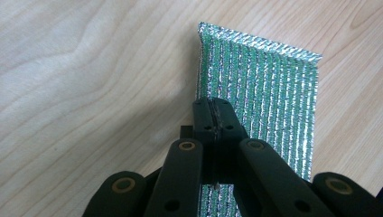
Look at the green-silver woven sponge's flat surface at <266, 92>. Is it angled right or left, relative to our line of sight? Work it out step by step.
Normal (right, down, forward): x=0.16, y=0.05, z=-0.99
Result: Right
